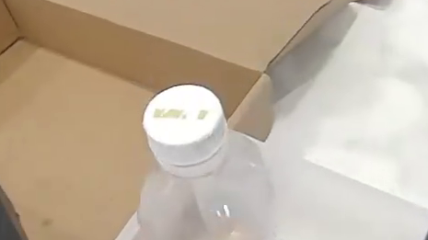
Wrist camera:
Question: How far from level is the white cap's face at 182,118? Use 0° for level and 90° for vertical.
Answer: 5 degrees

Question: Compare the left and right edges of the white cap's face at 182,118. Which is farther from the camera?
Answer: Left

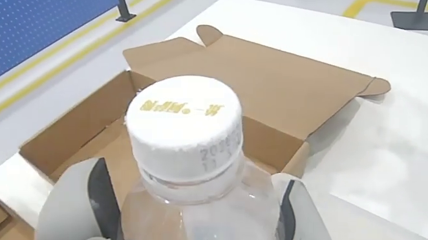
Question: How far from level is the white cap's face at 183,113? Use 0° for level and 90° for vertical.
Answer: 1 degree

